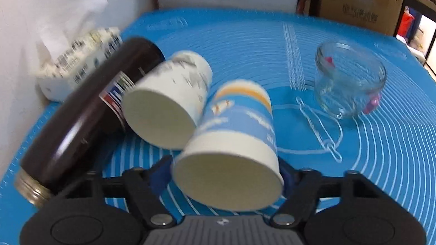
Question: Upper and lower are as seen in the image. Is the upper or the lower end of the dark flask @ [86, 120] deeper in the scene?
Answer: Upper.

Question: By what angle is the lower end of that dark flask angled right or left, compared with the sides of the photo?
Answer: Left by 32 degrees.

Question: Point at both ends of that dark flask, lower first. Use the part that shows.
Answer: [41, 210] and [148, 38]

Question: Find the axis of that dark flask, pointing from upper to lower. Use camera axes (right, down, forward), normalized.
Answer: x=-0.23, y=0.79, z=-0.57

